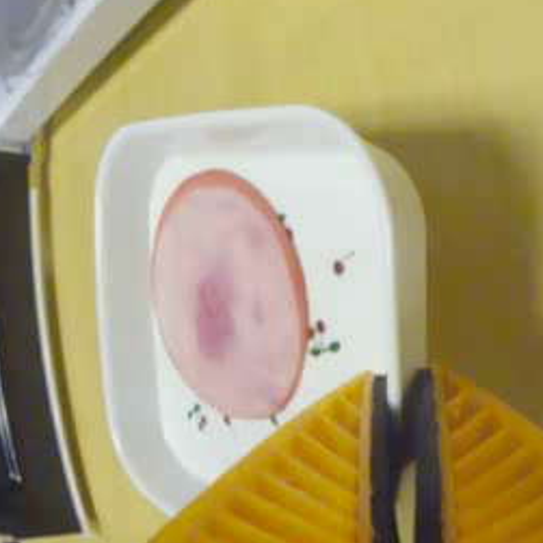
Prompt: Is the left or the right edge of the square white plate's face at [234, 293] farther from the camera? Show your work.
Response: Normal (right, down, forward): x=-0.78, y=0.07, z=-0.63
Result: the left edge

